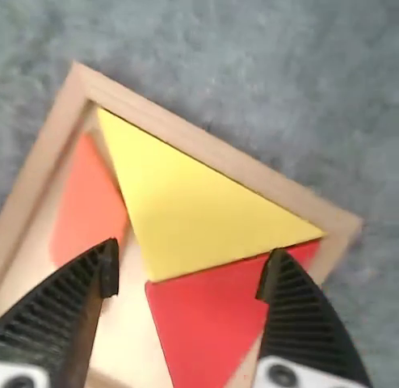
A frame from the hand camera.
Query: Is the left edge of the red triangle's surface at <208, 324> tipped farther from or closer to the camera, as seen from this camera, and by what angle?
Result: 7 degrees closer to the camera.
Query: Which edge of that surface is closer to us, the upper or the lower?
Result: The upper edge.
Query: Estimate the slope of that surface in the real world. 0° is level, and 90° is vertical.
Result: 1 degree.
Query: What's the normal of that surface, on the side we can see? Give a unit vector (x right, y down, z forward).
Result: [0.10, 0.13, -0.99]
